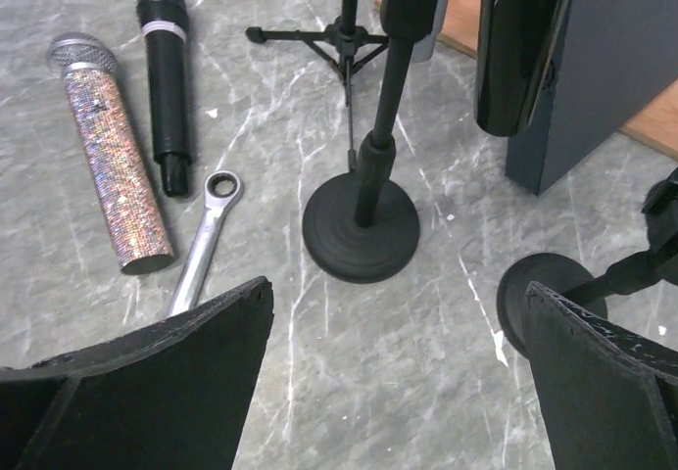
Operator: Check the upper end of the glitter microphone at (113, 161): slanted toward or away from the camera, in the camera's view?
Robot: Away
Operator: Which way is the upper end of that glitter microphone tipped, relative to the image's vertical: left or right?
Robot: Left
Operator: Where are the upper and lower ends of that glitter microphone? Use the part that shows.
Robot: (71, 32) and (149, 272)
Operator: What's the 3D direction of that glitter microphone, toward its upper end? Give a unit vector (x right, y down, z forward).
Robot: (-0.38, -0.88, 0.29)
